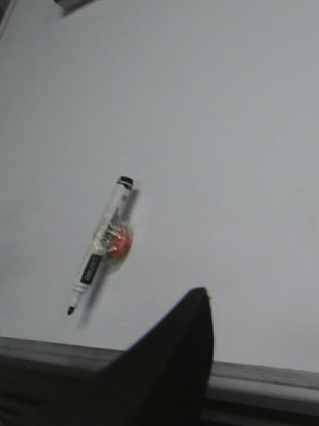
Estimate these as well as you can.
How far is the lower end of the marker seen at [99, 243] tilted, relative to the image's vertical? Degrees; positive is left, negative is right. 23
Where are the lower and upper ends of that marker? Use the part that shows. [69, 315] and [127, 176]
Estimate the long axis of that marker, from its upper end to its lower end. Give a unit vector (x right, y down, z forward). [-0.34, 0.93, -0.11]
